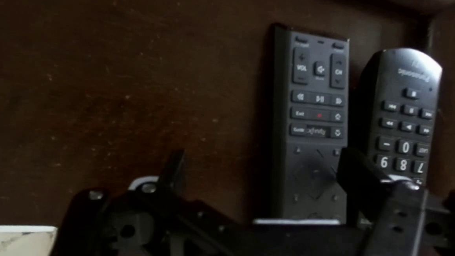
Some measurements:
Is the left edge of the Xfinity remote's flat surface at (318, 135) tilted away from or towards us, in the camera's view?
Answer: towards
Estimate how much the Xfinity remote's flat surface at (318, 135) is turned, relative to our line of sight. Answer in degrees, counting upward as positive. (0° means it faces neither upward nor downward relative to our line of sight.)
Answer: 1
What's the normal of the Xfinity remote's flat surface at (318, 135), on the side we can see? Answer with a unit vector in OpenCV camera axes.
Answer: [0.32, -0.04, -0.95]
